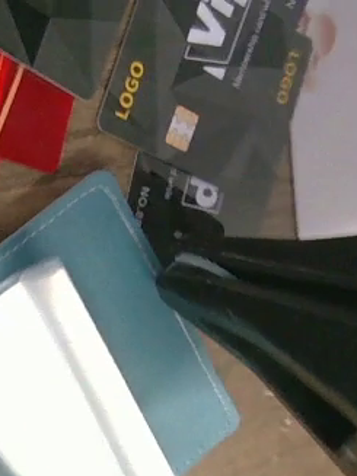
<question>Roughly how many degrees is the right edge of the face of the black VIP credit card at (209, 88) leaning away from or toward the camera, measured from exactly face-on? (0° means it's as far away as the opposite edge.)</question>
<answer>39° away from the camera</answer>
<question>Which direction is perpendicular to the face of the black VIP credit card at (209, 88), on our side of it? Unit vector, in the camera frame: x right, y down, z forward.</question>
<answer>(0.60, 0.13, -0.79)</answer>
